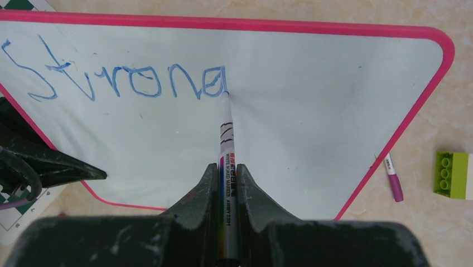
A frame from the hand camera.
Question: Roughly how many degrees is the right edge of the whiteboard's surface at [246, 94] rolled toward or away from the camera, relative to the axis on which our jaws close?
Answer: Toward by 5 deg

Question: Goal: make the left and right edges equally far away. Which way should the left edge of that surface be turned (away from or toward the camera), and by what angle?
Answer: Turn it toward the camera by 5 deg

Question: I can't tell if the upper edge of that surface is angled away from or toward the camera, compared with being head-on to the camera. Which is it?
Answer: Toward

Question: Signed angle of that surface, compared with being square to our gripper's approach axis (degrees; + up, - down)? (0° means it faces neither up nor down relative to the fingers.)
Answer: 3

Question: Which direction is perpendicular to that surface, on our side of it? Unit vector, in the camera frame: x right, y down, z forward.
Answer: (-0.09, 0.72, -0.68)

